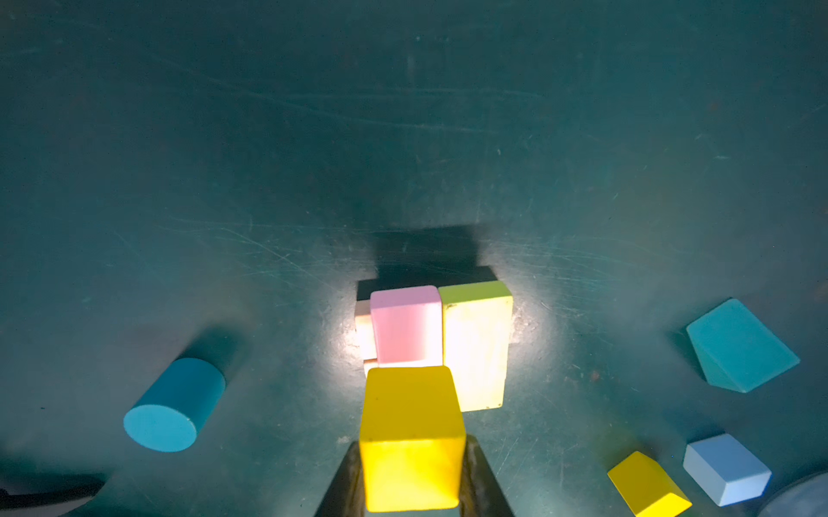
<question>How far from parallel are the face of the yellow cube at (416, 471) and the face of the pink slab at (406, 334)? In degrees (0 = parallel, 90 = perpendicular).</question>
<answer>3 deg.</answer>
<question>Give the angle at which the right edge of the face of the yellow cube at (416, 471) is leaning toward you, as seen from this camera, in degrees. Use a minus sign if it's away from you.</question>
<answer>-3</answer>
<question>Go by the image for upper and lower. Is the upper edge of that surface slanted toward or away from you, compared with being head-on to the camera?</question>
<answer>Toward me.</answer>
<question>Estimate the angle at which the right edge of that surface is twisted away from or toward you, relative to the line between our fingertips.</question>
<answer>0 deg.</answer>
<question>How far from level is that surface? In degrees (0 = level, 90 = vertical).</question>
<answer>7 deg.</answer>
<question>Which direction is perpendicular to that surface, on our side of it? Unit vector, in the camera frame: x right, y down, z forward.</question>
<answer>[0.03, 0.27, -0.96]</answer>
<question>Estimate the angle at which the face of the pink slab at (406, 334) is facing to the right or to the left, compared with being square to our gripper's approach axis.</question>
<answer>2 deg to the right.</answer>
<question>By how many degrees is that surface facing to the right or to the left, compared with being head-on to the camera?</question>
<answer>3 deg to the right.</answer>
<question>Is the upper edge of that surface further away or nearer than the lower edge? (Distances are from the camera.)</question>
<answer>Nearer.</answer>
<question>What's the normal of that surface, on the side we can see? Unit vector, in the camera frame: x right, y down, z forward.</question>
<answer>[0.06, 0.31, -0.95]</answer>
